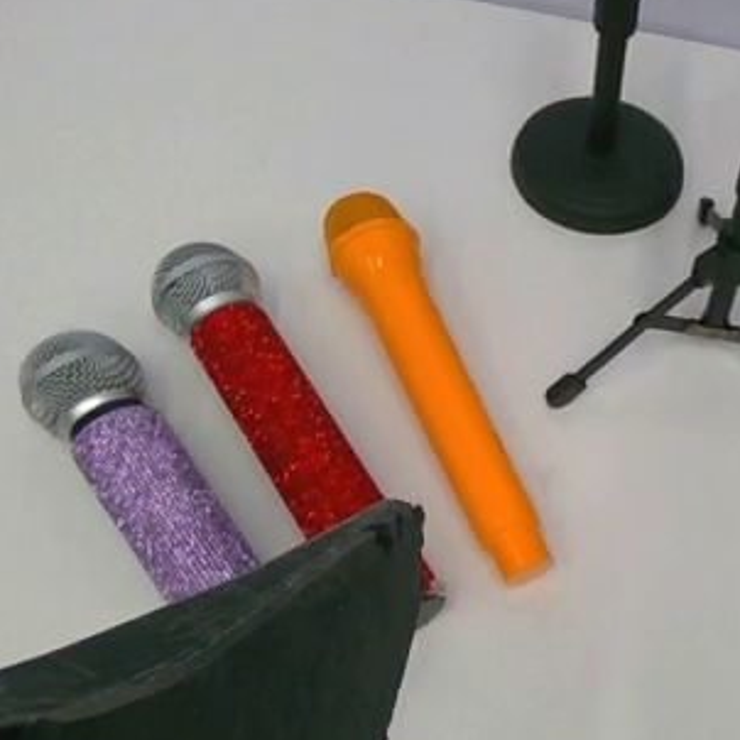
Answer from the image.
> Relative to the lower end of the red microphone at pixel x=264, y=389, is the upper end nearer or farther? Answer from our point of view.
farther
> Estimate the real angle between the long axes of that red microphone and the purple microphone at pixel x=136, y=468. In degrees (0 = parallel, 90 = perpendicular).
6 deg
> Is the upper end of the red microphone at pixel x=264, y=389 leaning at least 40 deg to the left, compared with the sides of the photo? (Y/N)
N
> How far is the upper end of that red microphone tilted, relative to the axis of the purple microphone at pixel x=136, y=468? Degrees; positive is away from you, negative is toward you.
3
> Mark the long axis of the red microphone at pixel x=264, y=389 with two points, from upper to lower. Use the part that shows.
x=181, y=248 and x=342, y=522
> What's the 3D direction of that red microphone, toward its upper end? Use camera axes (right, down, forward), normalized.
(-0.45, -0.75, 0.49)
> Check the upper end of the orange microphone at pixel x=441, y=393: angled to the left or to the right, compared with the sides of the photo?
left
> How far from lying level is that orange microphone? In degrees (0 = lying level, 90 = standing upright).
4 deg
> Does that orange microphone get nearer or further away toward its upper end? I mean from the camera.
further away
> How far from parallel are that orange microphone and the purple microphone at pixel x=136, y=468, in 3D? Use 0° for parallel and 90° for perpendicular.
12 deg
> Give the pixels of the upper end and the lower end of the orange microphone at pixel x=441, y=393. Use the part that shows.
x=346, y=197 and x=532, y=578
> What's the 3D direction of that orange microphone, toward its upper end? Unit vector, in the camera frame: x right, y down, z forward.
(-0.34, -0.79, 0.50)
